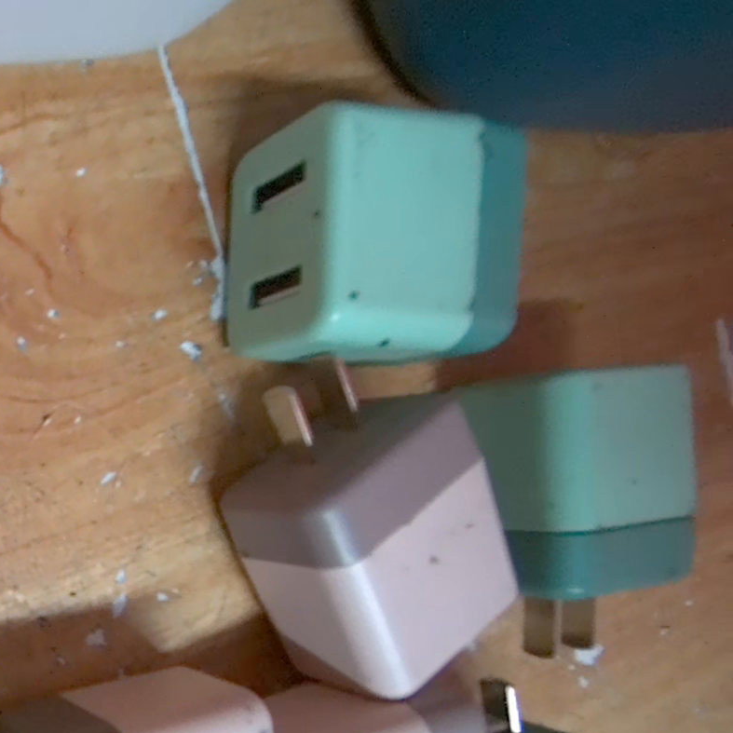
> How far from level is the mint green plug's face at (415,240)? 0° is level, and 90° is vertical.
3 degrees.
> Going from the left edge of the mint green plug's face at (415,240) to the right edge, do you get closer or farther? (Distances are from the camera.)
Farther.
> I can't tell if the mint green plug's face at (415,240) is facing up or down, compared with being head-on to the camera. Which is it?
Up.
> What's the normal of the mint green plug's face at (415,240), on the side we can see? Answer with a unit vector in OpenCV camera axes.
(0.77, -0.10, -0.63)
